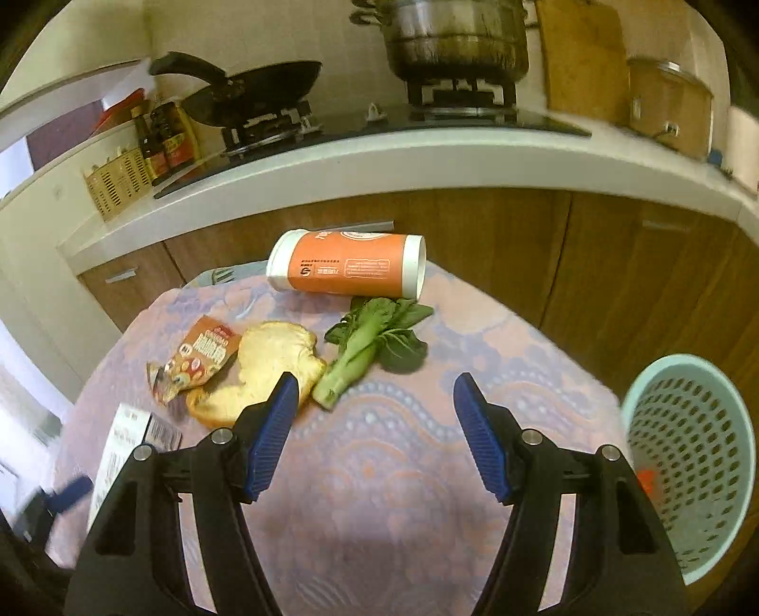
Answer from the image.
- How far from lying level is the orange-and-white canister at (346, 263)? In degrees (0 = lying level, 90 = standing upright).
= 7 degrees.
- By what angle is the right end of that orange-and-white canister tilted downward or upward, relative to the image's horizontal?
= Down by 5 degrees.
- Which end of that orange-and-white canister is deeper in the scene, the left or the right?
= Left.
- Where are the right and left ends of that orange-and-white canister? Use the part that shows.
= (425, 272) and (267, 257)
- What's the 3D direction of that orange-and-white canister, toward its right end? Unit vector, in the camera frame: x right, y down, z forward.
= (0.98, 0.12, -0.14)
